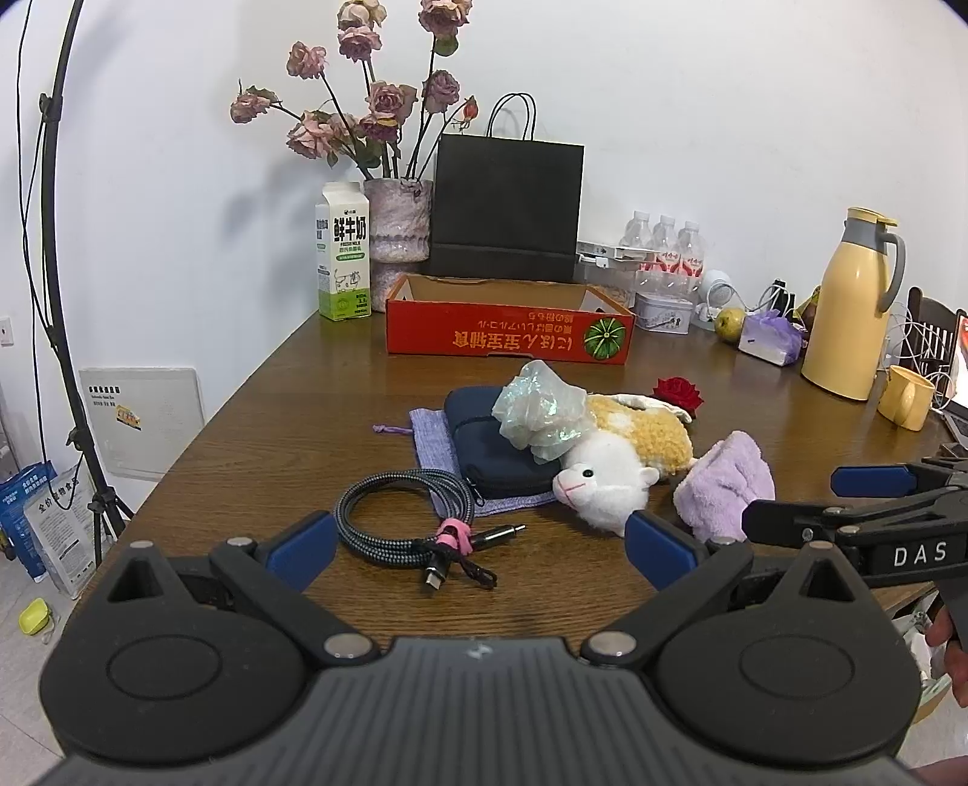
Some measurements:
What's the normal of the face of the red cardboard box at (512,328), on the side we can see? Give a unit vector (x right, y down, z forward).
(0.06, 0.43, -0.90)

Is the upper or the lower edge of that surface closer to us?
The upper edge.

